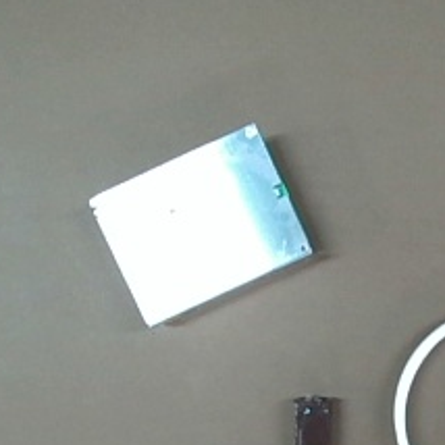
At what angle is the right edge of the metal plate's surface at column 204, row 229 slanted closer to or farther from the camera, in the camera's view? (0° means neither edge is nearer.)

Closer to the camera by 12 deg

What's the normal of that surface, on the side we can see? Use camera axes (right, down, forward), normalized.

[-0.18, -0.06, -0.98]

